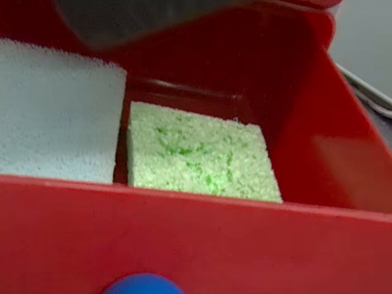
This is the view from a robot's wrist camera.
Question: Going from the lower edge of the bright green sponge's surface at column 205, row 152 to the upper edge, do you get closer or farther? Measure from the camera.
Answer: farther

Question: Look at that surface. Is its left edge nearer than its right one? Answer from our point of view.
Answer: yes

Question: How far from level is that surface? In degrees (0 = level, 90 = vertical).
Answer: 3°

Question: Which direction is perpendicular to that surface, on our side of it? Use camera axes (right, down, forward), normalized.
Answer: x=0.24, y=-0.83, z=-0.50

